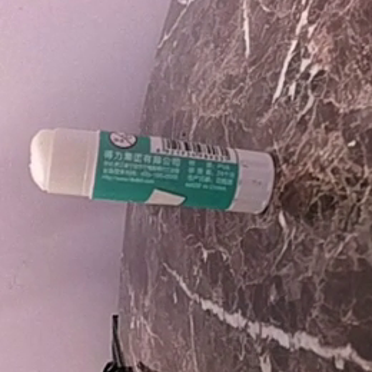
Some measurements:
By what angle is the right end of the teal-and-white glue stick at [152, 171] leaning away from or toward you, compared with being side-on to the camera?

9 degrees away

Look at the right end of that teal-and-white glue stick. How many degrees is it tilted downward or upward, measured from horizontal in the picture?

6 degrees down

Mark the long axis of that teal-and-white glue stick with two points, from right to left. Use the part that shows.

[274, 186] and [29, 159]

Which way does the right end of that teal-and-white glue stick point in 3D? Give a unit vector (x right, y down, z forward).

x=0.97, y=0.12, z=0.22

